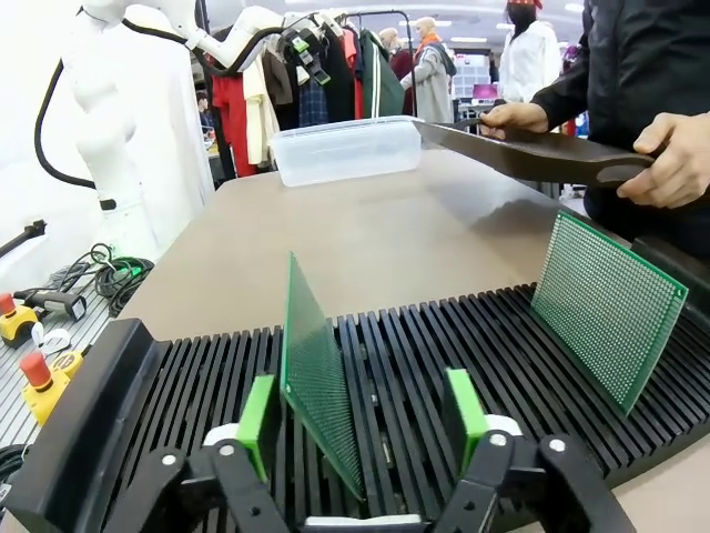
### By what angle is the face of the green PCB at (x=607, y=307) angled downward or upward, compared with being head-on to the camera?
up by 1°

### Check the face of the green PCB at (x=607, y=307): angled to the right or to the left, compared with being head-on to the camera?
left

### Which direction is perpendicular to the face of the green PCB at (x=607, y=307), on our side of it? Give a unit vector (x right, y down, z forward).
[-0.98, -0.05, -0.17]

